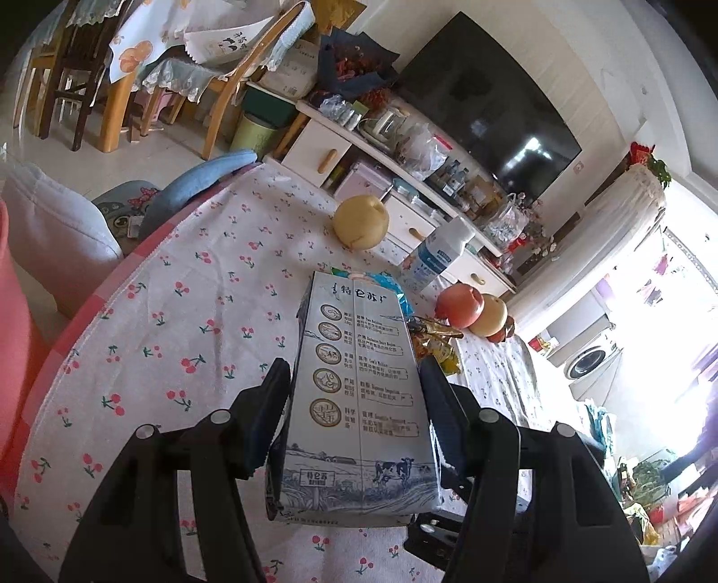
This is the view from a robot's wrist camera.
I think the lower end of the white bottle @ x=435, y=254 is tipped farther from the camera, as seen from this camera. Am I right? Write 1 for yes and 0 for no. 1
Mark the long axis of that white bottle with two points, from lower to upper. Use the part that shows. x=403, y=287 and x=467, y=220
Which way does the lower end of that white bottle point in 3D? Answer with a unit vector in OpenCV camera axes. (-0.60, 0.65, 0.46)
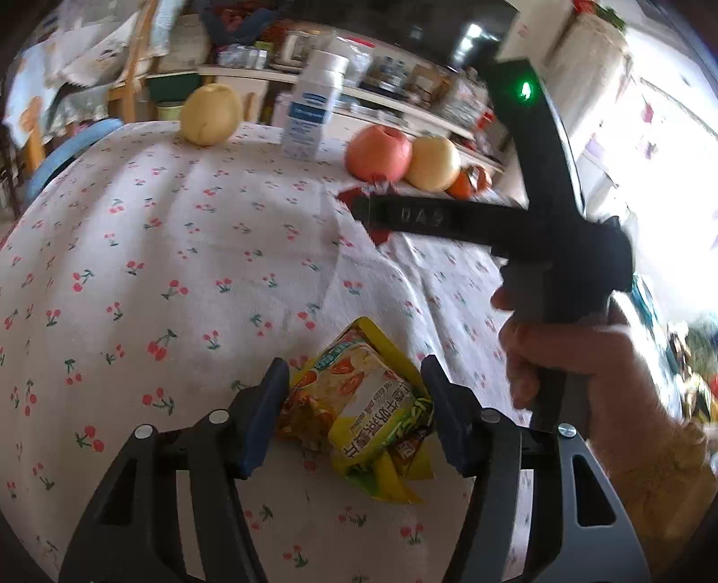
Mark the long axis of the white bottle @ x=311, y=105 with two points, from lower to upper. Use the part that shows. x=295, y=158 and x=330, y=52
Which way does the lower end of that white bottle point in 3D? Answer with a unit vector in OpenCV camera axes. (-0.34, 0.69, 0.64)
